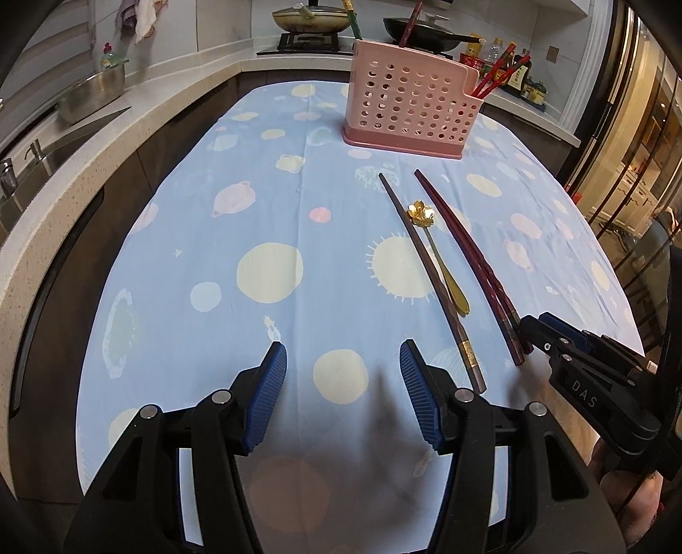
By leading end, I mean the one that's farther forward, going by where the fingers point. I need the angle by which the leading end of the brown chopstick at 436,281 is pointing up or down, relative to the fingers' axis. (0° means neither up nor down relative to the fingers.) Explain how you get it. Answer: Ends: upper 379,173; lower 481,393
Axis, lower to upper (right, down, forward): [-0.22, -0.82, 0.54]
Fingers: [-0.01, -0.27, 0.96]
Result: Up by 41°.
